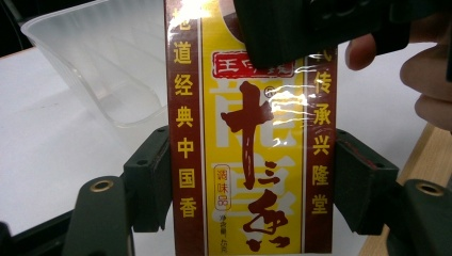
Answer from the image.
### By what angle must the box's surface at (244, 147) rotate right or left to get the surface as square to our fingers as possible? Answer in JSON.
{"turn": "right", "degrees": 1}

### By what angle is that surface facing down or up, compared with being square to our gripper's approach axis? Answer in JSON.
{"direction": "up", "degrees": 12}

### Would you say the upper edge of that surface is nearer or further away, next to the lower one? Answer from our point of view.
Nearer

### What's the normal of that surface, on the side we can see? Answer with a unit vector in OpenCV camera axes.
[-0.01, 0.10, -0.99]

